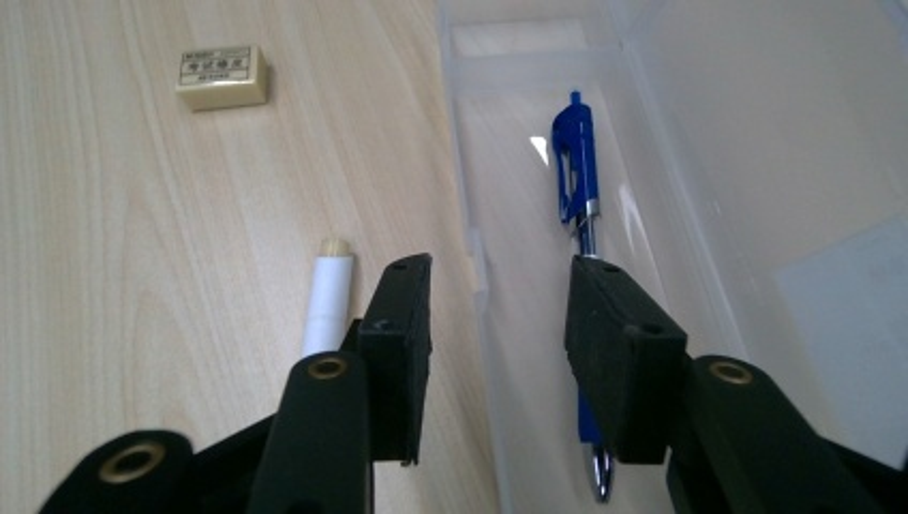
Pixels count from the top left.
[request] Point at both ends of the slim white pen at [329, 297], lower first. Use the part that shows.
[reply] [320, 358] and [338, 239]
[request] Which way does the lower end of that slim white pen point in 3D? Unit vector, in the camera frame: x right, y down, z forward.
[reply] [-0.05, 0.93, -0.38]
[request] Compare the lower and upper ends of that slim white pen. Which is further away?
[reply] upper
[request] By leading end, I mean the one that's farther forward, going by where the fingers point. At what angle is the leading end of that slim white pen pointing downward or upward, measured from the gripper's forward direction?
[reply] up by 50 degrees
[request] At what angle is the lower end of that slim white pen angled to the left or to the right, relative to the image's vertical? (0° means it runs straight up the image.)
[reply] left by 9 degrees
